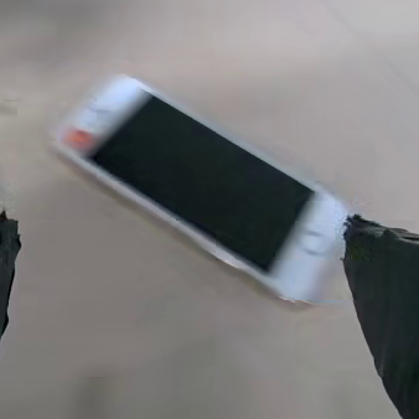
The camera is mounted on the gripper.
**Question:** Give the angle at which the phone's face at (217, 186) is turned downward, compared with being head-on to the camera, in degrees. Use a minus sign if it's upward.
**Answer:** -35

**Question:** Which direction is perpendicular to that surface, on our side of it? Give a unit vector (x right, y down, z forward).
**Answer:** x=0.17, y=-0.52, z=-0.84

